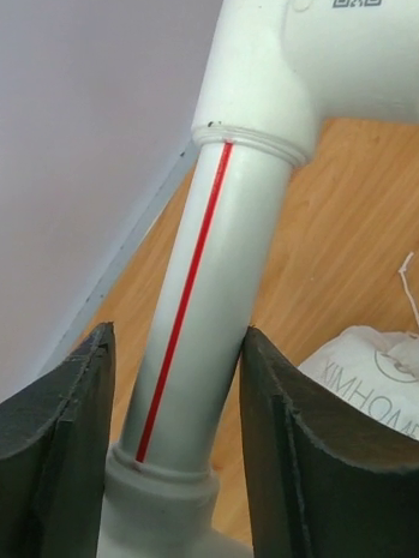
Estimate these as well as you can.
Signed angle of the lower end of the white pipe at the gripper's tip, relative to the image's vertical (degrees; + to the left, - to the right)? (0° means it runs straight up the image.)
15

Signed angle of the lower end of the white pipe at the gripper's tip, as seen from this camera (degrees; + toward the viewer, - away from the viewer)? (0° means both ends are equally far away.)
-3

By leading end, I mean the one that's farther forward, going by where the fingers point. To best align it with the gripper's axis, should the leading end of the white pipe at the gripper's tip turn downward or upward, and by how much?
turn it 39° down

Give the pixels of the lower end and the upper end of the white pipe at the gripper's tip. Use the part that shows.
[159, 473] and [249, 146]

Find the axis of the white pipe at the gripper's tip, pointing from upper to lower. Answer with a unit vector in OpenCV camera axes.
[-0.27, 0.96, 0.00]

